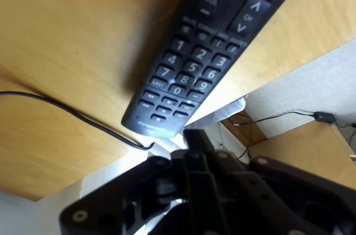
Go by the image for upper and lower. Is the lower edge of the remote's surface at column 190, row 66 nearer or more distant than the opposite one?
More distant.
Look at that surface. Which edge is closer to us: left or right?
Left.
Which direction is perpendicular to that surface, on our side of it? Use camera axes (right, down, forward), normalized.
(0.09, 0.74, -0.66)
